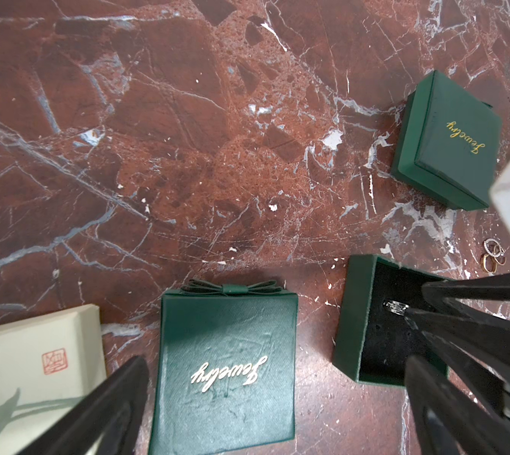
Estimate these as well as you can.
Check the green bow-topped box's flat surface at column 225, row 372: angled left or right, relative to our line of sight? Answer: Right.
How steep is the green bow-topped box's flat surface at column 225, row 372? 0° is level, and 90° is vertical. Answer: 0 degrees.
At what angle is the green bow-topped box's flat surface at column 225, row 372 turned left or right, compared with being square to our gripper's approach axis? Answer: Right by 22 degrees.
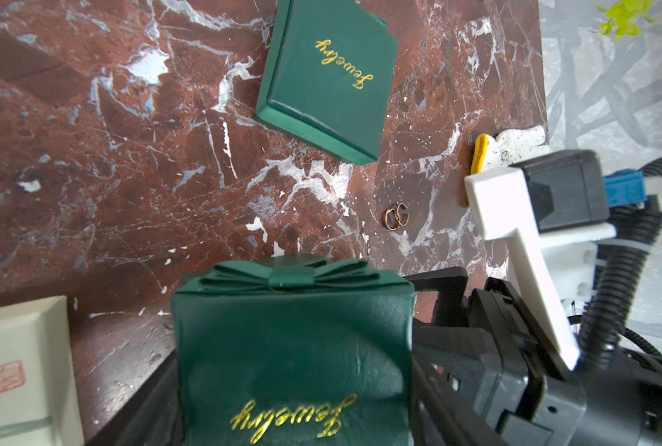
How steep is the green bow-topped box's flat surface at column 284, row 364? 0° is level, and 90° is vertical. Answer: 28 degrees.
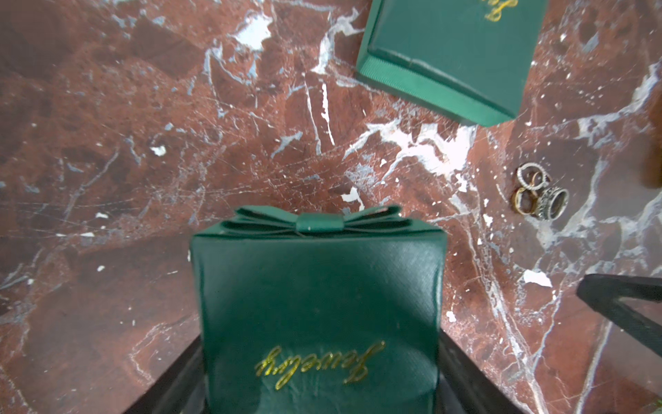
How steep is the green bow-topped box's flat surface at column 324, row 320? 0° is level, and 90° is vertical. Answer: 8 degrees.
